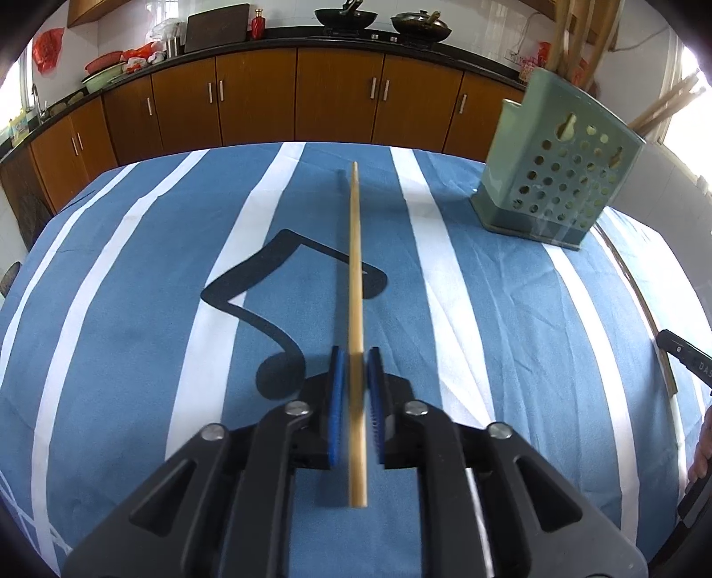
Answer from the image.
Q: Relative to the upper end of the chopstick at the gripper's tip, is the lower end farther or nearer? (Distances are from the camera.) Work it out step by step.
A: Ends: lower 357,507; upper 354,162
Axis, upper to lower (right, down, forward): x=0.01, y=0.78, z=-0.62
Result: Nearer
